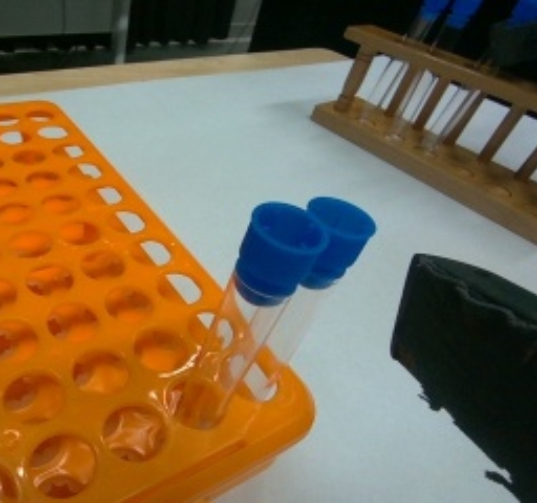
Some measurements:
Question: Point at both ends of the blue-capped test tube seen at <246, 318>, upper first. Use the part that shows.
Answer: <300, 210> and <190, 427>

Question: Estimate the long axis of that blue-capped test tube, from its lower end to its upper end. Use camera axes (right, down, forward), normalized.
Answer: (0.32, -0.69, -0.65)

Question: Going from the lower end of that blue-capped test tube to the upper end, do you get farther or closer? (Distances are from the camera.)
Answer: Closer.

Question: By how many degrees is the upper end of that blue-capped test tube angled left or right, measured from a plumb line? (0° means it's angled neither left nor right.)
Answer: 2° right.

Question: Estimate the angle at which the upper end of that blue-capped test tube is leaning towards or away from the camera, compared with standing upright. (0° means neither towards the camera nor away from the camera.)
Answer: 4° towards the camera.

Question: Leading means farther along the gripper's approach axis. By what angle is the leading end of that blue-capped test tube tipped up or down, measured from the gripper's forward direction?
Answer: 62° down.

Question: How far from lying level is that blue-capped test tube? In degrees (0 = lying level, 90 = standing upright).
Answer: 86°.

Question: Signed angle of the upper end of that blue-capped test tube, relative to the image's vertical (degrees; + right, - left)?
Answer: 27

